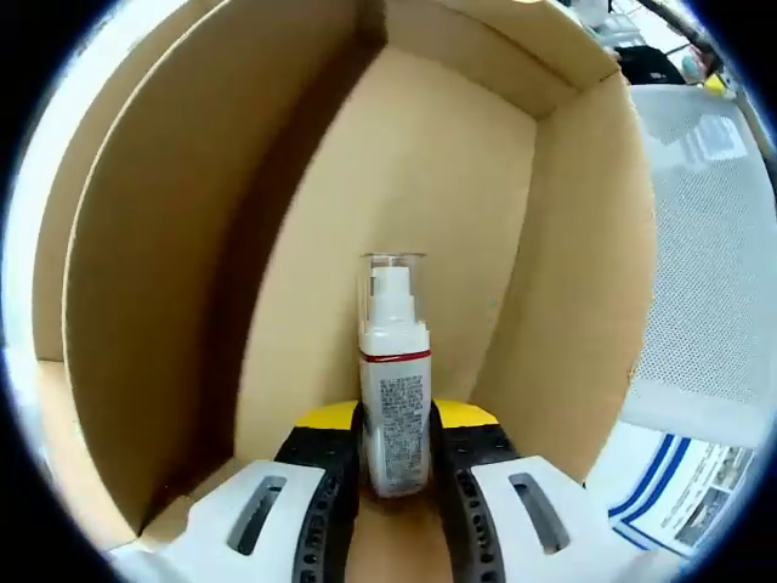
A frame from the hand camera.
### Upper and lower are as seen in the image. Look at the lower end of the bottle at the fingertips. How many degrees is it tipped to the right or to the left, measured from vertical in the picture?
Right by 2 degrees.

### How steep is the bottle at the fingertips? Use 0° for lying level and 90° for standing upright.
9 degrees.

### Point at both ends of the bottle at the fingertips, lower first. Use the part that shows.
(x=398, y=496) and (x=389, y=253)

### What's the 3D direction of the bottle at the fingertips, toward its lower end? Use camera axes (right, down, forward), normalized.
x=0.03, y=0.99, z=-0.10

